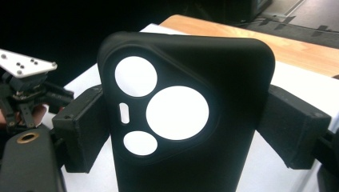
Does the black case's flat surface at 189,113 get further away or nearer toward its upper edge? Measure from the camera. Nearer.
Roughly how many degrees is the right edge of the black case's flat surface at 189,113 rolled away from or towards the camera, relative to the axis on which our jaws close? 1 degree towards the camera.
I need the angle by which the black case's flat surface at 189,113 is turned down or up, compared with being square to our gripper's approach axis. 2 degrees down.
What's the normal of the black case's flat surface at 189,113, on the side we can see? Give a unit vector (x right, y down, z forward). [-0.01, 0.33, -0.94]
